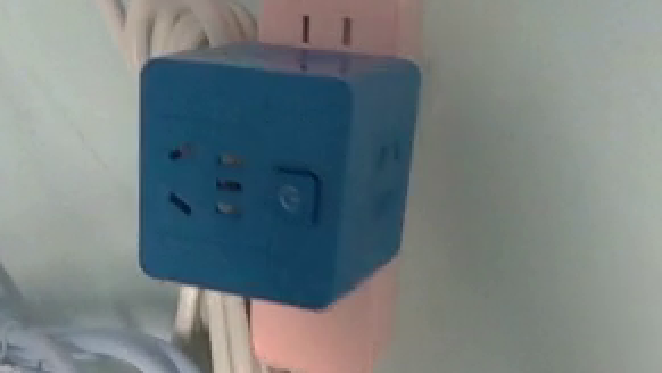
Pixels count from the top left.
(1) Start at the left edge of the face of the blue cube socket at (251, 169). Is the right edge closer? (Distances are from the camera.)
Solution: Yes.
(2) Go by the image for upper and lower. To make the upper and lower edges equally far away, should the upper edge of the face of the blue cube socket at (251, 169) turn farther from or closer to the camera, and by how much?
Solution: Turn it farther from the camera by 8 degrees.
